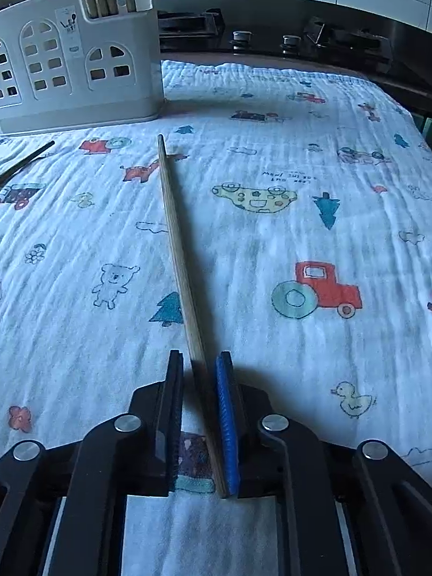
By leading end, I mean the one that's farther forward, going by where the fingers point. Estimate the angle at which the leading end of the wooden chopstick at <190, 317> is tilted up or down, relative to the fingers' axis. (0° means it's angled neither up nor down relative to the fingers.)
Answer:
37 degrees up
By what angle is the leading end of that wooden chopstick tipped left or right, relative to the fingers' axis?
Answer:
12 degrees left
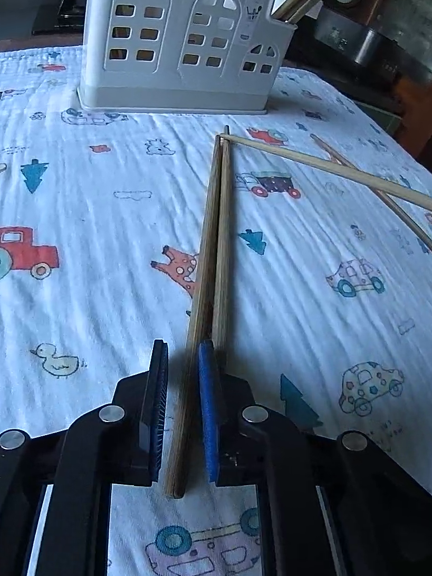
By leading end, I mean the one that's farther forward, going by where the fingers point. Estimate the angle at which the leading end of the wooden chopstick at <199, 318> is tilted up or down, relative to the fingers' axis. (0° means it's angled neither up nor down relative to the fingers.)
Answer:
36 degrees up
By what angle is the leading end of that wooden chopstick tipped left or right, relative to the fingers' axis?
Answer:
10 degrees right
